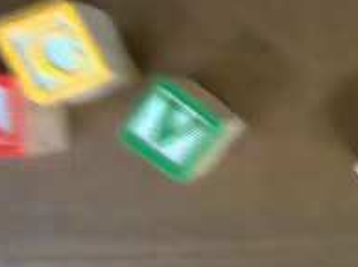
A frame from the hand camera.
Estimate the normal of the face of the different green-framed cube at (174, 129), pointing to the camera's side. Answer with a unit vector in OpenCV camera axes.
(-0.31, 0.09, -0.94)
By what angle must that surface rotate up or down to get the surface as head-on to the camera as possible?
turn it 5° up
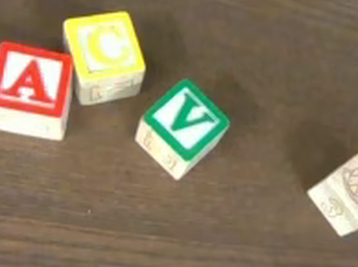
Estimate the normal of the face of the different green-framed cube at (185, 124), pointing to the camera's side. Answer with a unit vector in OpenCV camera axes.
(0.14, -0.32, -0.94)
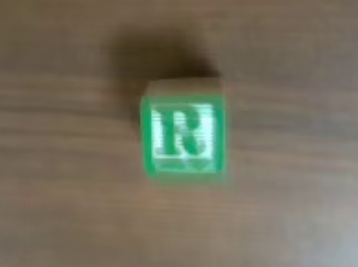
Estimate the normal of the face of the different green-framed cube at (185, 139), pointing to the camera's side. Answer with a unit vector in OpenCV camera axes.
(-0.04, 0.28, -0.96)
